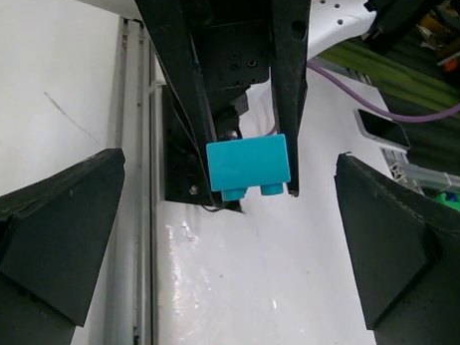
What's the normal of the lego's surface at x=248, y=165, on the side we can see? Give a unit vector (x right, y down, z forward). [-0.07, 0.09, -0.99]
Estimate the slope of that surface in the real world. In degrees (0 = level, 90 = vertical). 50°
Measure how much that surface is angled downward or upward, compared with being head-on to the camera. 4° down
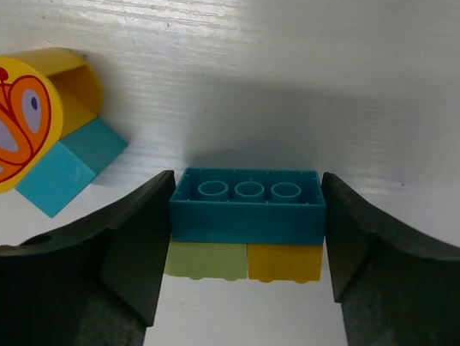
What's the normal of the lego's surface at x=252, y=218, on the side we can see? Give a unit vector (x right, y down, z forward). [-0.12, 0.41, -0.90]
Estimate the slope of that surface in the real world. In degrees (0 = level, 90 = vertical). 2°
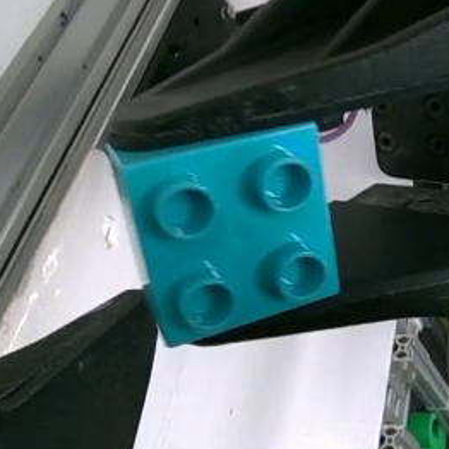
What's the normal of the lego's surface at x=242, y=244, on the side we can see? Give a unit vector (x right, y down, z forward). [0.19, 0.32, -0.93]
